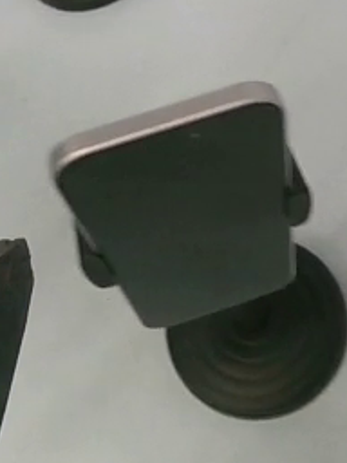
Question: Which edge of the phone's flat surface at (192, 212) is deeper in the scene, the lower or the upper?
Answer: Lower.

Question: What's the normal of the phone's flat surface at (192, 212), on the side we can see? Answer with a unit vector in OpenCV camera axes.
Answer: [0.24, 0.85, -0.47]

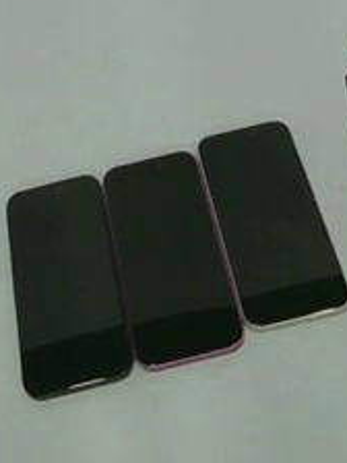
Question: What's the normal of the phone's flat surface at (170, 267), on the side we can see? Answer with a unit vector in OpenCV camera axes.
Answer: [-0.11, -0.46, -0.88]

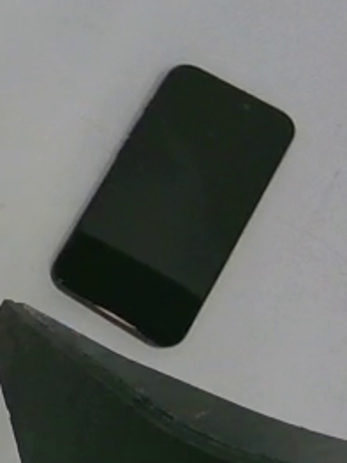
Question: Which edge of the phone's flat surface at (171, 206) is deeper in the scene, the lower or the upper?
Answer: Upper.

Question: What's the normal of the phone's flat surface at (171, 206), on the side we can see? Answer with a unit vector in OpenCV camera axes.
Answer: [0.40, -0.29, -0.87]

